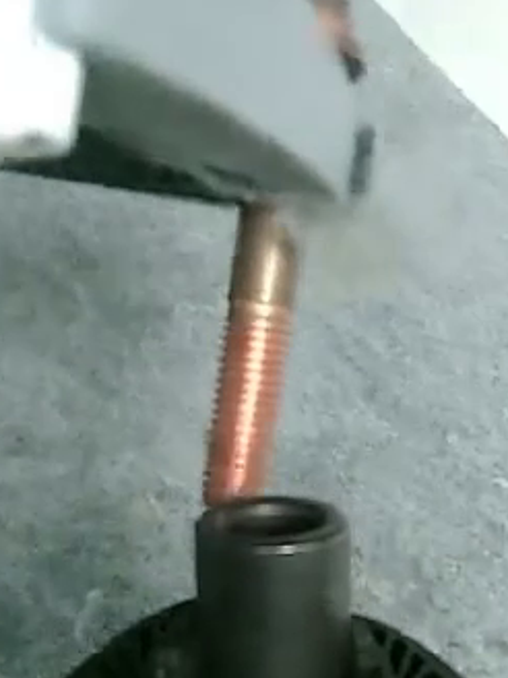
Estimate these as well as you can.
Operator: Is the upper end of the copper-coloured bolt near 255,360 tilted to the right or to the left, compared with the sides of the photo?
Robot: right
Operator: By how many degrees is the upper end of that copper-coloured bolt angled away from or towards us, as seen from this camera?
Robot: 2 degrees away
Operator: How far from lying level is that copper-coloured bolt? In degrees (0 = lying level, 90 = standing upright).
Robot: 44 degrees
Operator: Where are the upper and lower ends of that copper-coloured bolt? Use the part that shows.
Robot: 279,207 and 231,508
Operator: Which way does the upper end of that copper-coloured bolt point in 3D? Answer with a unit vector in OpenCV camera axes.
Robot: [0.16, -0.99, 0.05]
